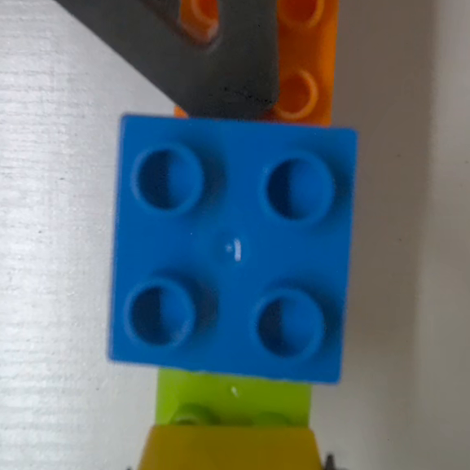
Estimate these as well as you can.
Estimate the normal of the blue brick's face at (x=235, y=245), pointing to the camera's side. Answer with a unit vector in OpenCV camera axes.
[-0.04, 0.05, -1.00]

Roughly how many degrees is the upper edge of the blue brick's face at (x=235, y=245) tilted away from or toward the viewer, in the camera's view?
4° toward

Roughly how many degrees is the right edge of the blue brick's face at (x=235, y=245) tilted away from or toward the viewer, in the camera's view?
2° toward

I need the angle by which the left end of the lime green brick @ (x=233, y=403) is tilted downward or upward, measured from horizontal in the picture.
2° up

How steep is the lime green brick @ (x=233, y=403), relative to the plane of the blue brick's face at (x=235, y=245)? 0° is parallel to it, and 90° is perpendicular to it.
5°

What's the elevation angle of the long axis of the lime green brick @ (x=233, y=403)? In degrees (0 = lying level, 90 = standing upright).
4°

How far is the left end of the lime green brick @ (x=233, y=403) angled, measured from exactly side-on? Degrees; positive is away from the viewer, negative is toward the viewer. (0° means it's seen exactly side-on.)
-3

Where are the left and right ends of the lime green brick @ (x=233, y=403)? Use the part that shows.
(x=156, y=400) and (x=311, y=406)

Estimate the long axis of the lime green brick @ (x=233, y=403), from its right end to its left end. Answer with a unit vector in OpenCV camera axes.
[-1.00, -0.04, -0.05]

